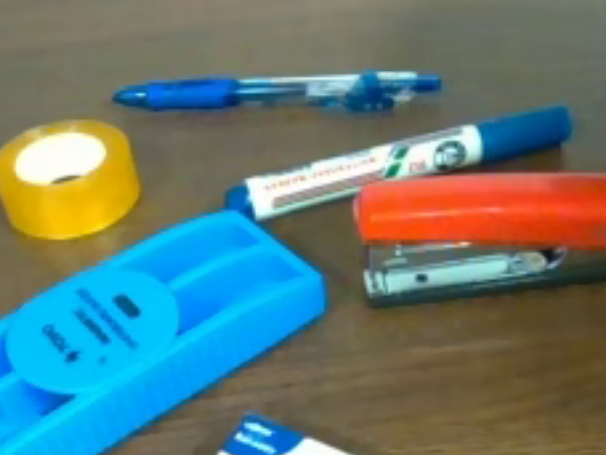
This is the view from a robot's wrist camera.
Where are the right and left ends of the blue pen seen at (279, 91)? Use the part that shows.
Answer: (442, 88) and (114, 96)
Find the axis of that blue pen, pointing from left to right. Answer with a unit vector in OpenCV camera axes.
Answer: [1.00, -0.01, -0.10]
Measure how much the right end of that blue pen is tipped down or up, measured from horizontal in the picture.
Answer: 1 degree up
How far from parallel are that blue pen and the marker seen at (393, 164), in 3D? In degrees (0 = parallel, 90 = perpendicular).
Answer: 22 degrees
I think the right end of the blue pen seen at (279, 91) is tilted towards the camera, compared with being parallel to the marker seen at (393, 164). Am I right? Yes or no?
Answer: Yes
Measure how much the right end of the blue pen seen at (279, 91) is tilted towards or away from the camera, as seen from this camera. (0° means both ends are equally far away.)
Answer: 7 degrees towards the camera
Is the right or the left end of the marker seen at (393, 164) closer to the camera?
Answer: The left end
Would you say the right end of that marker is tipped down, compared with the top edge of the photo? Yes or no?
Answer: No
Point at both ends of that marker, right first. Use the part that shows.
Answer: (570, 120) and (227, 205)
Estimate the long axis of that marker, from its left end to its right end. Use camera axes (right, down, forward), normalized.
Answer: [0.95, -0.24, 0.20]
